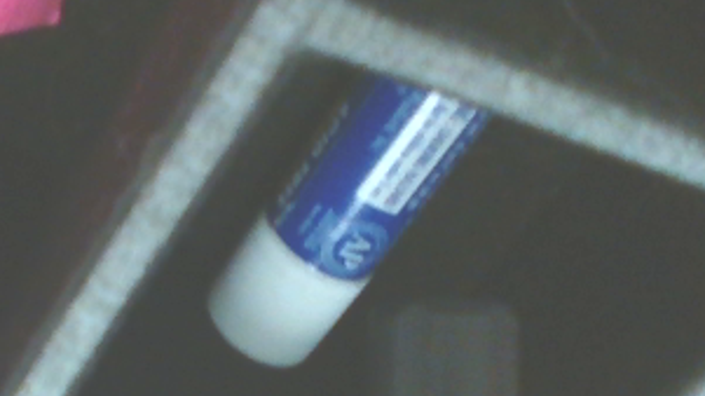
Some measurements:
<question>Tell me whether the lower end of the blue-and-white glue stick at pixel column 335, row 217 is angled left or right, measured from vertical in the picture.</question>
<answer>left</answer>
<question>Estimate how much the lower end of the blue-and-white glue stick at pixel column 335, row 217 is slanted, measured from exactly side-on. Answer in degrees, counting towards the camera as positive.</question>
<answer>-24</answer>
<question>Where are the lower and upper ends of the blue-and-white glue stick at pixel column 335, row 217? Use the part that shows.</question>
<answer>column 238, row 349 and column 438, row 77</answer>
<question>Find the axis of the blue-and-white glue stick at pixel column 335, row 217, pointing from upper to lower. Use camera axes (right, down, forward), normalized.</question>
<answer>x=-0.54, y=0.75, z=0.38</answer>
